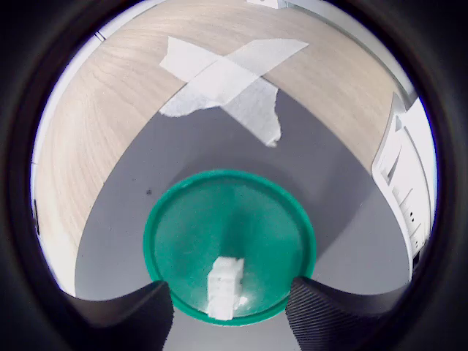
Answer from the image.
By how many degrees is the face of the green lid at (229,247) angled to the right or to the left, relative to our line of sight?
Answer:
Left by 7 degrees.
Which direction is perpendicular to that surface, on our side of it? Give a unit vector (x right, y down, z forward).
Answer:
(-0.09, -0.11, -0.99)
